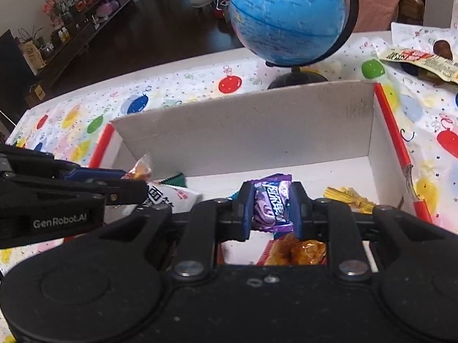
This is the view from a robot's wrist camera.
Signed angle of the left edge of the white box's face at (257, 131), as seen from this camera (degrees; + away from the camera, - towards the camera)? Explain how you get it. Normal (right, down, forward): (-0.10, 0.78, -0.61)
Result: 2
